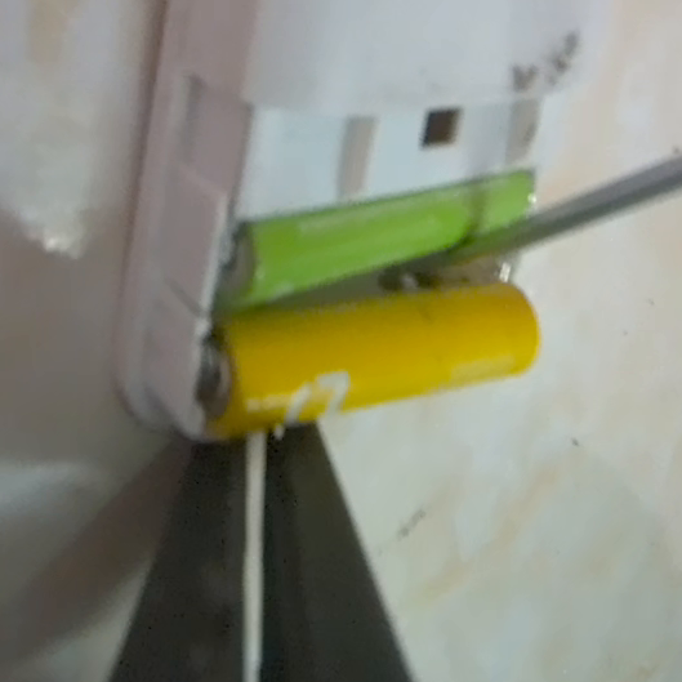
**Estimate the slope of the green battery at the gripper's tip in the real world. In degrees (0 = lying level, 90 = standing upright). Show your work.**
Ends: right (538, 190); left (216, 276)
Axis, left to right (right, down, forward): (0.79, -0.25, 0.55)
Up: (0.68, 0.47, -0.56)
Result: 6 deg.

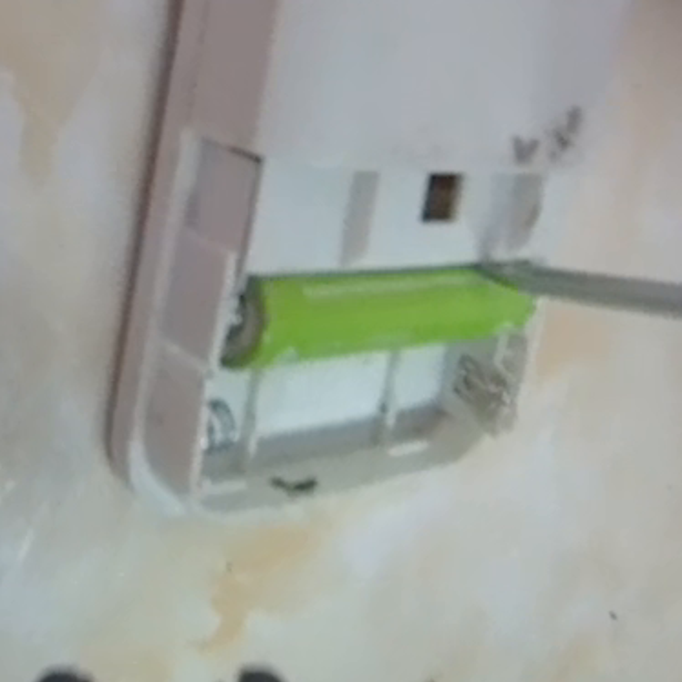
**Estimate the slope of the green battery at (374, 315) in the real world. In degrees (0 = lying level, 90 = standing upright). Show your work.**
Ends: right (535, 299); left (220, 331)
Axis, left to right (right, down, forward): (0.69, -0.09, 0.72)
Up: (0.71, 0.32, -0.62)
Result: 1 deg.

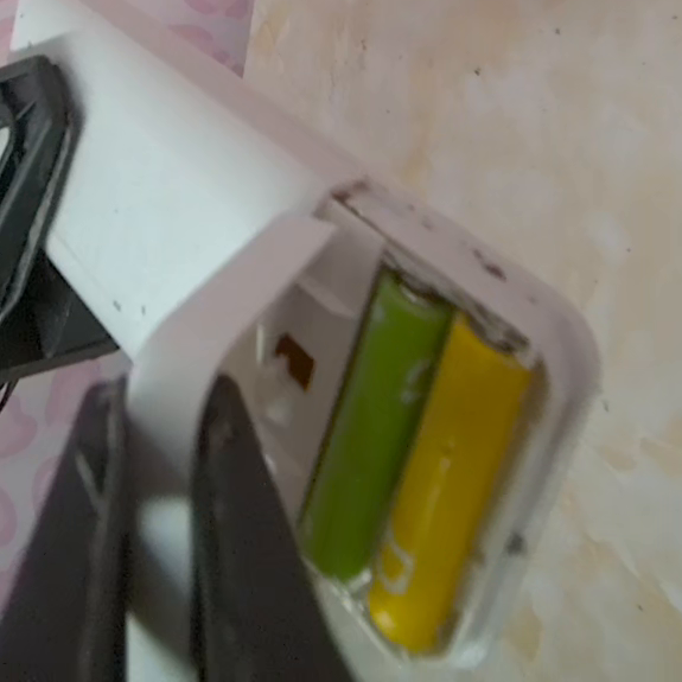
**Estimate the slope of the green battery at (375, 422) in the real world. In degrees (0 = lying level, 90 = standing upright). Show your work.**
Ends: lower (324, 576); upper (421, 284)
Axis, upper to lower (right, down, forward): (-0.34, 0.84, 0.42)
Up: (-0.88, 0.01, -0.47)
Result: 6 deg.

